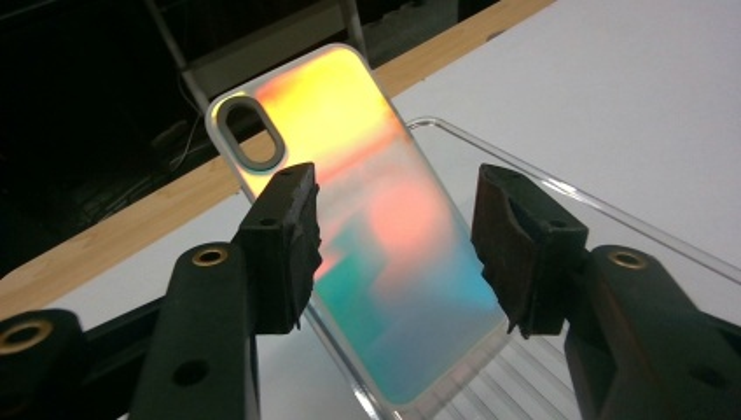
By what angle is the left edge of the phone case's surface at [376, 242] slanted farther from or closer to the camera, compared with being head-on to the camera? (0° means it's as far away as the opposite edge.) 15 degrees closer
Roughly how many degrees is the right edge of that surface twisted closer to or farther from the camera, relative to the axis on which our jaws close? 14 degrees farther
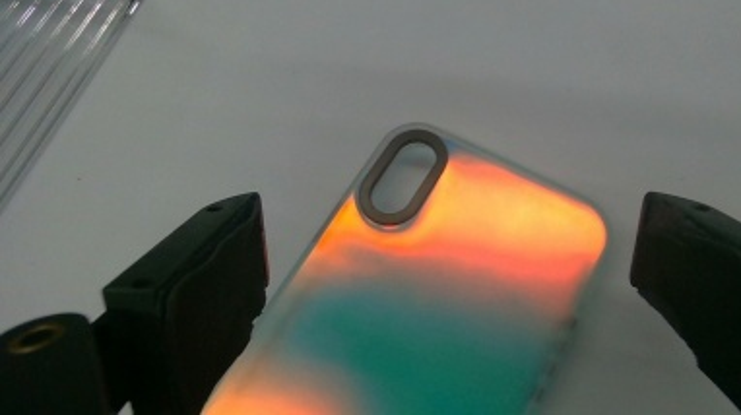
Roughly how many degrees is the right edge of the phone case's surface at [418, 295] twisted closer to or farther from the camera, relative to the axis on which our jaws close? 6 degrees closer
